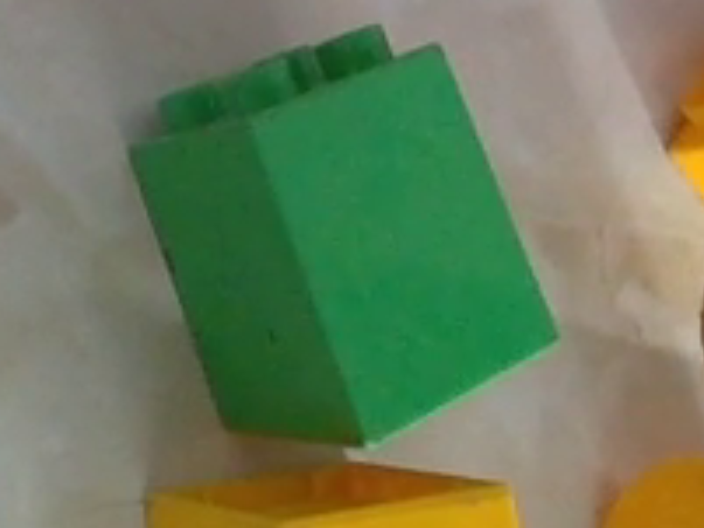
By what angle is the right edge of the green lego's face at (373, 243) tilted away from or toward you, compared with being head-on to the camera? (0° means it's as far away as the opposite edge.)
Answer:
35° away
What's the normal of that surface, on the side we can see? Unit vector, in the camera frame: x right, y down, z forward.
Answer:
[0.55, -0.07, -0.83]
